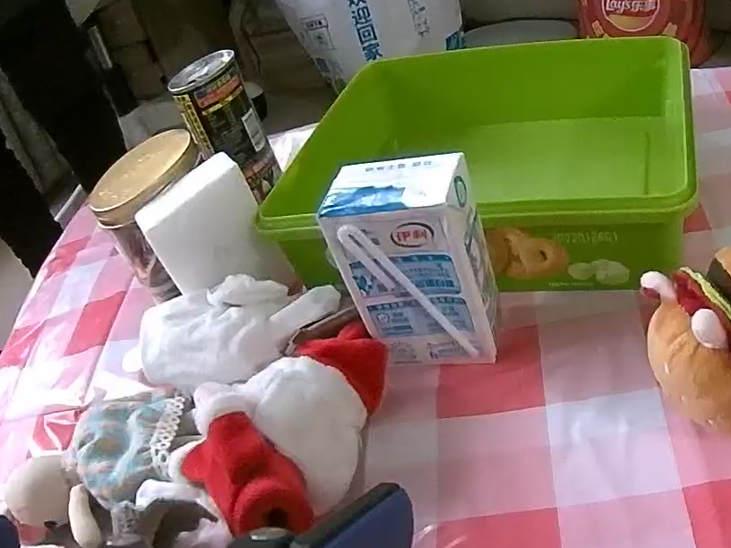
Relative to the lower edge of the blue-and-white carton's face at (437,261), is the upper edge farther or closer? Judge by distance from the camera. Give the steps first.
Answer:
Normal (right, down, forward): x=-0.23, y=0.68, z=-0.69
Result: closer
